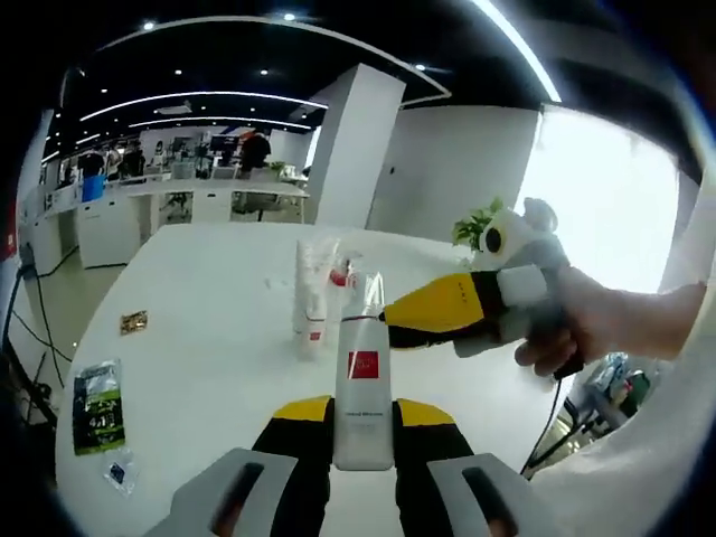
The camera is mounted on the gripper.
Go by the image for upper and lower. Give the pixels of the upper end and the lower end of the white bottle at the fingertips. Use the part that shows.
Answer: (363, 273) and (362, 470)
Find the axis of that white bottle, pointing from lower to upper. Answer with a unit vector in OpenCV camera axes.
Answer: x=0.02, y=-0.66, z=0.75
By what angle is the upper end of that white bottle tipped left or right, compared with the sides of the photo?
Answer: 0°
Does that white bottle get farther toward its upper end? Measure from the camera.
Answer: Yes
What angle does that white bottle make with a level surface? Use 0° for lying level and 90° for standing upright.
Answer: 19°
